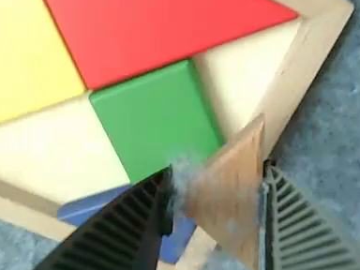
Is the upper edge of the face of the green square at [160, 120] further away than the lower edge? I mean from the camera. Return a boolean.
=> false
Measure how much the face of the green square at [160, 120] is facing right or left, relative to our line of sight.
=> 11 deg left
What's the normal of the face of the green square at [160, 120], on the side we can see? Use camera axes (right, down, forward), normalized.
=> (-0.13, 0.46, -0.88)
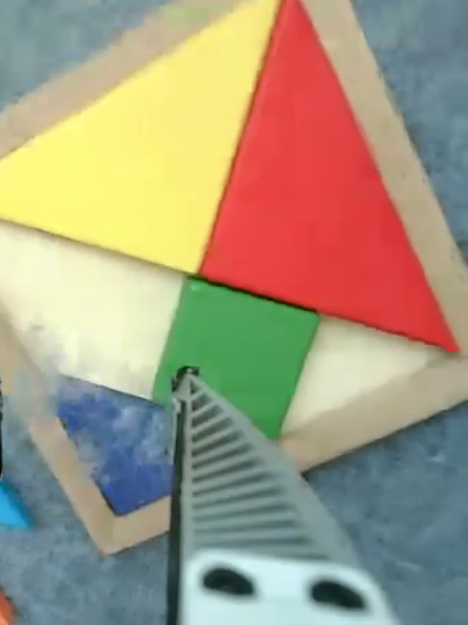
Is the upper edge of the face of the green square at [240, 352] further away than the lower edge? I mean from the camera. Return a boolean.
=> false
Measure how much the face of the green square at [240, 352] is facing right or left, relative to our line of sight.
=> 11 deg right
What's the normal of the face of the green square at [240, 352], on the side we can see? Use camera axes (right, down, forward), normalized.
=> (0.17, 0.26, -0.95)
